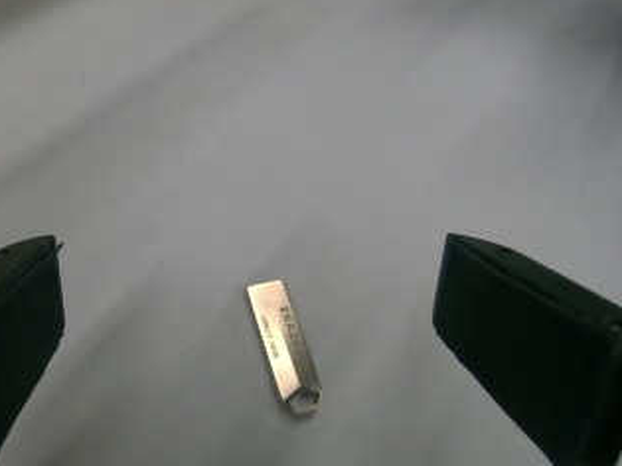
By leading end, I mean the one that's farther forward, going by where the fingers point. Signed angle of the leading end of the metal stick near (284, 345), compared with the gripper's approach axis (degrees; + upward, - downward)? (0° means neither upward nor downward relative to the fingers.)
43

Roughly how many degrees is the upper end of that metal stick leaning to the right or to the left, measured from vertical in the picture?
20 degrees left.

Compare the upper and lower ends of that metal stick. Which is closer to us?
Lower.

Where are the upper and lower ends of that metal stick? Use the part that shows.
(261, 281) and (309, 414)

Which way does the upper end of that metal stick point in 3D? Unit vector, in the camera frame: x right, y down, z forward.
[-0.37, -0.84, 0.39]

